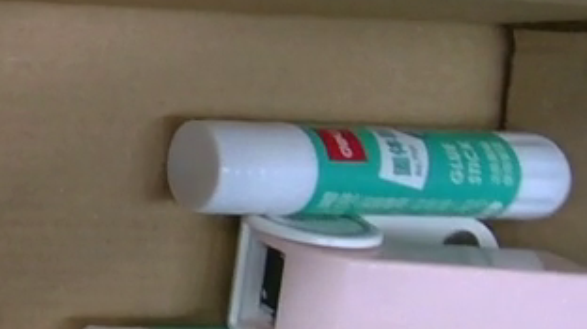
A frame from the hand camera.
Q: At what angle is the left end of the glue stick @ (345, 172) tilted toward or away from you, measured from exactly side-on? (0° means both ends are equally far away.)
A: 37 deg toward
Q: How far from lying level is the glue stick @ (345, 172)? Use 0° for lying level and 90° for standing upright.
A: 1 deg
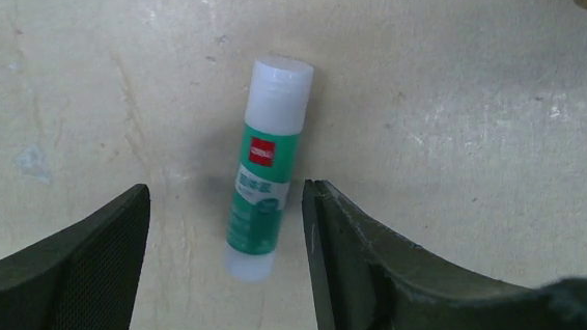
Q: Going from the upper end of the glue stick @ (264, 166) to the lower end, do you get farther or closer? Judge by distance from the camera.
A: farther
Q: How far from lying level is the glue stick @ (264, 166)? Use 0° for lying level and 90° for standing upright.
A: 0 deg
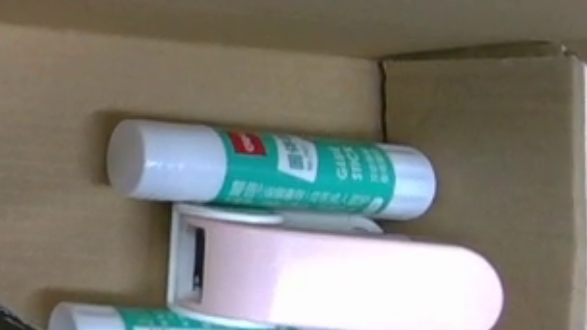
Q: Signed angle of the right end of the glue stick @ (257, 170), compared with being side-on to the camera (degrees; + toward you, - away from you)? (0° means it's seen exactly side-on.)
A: -35
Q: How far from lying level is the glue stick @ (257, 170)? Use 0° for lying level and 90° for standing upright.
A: 4 deg
